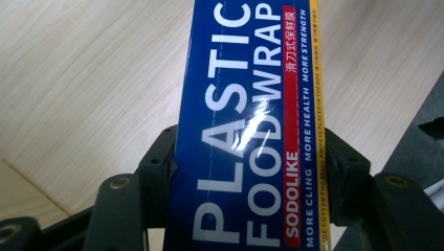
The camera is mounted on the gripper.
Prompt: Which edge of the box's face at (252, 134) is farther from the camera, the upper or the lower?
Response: upper

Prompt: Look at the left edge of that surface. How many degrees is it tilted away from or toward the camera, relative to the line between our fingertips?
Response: away by 1°

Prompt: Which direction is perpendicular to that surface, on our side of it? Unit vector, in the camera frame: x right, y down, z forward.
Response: [-0.01, -0.28, -0.96]

